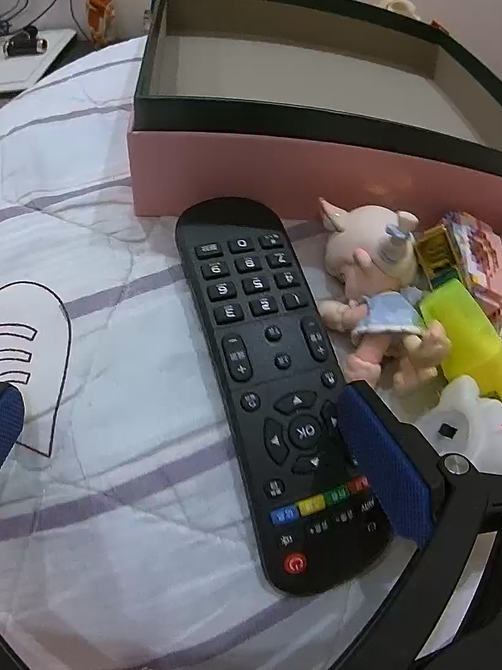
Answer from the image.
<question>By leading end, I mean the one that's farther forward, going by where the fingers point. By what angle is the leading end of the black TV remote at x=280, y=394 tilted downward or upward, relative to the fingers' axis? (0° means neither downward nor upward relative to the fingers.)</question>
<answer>upward by 43 degrees</answer>
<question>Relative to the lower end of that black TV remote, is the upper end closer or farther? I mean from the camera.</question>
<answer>farther</answer>
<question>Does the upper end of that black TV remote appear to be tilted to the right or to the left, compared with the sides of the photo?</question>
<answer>to the left</answer>
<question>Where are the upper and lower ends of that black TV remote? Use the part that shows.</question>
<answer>x=222, y=195 and x=322, y=591</answer>
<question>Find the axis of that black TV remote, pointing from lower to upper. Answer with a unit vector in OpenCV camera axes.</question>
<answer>[-0.24, -0.91, 0.34]</answer>
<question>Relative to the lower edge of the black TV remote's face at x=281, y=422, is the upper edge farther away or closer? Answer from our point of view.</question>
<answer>farther away</answer>
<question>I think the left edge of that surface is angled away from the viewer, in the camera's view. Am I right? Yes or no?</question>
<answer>no</answer>
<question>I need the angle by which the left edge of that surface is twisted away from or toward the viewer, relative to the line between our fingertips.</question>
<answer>0 degrees</answer>
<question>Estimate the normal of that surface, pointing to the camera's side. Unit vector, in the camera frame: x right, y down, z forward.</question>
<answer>[0.18, -0.39, -0.90]</answer>
